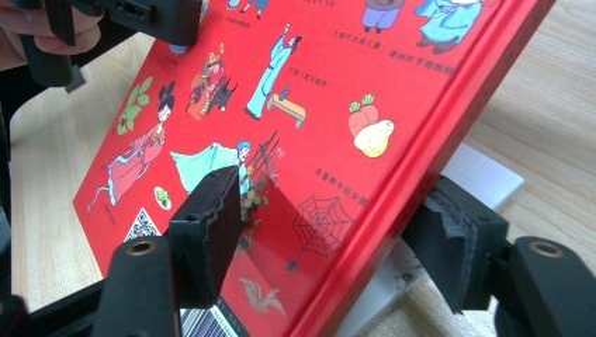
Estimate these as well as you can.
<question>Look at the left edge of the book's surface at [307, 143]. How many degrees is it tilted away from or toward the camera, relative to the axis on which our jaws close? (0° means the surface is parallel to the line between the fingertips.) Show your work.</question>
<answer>Normal (right, down, forward): x=-0.57, y=-0.22, z=-0.79
Line between the fingertips: x=1.00, y=0.01, z=0.01
Result: 35° away from the camera.</answer>
